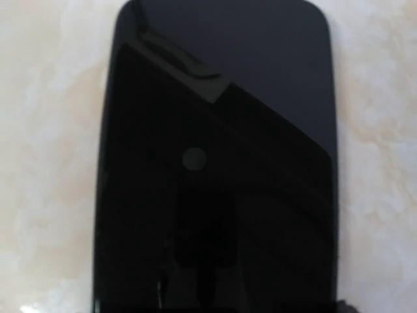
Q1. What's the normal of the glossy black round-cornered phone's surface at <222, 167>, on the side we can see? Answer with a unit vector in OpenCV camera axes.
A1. x=-0.02, y=-0.16, z=-0.99

